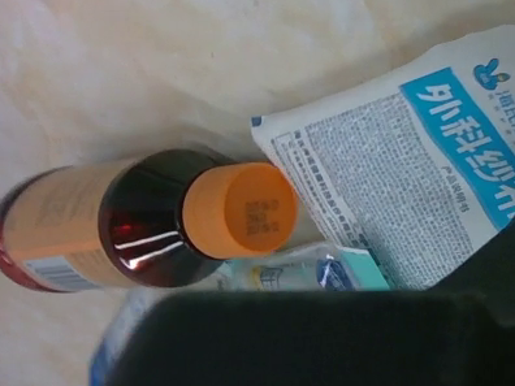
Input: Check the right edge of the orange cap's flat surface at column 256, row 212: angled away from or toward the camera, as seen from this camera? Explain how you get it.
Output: Normal (right, down, forward): [0.62, -0.07, -0.78]
Result: Away from the camera
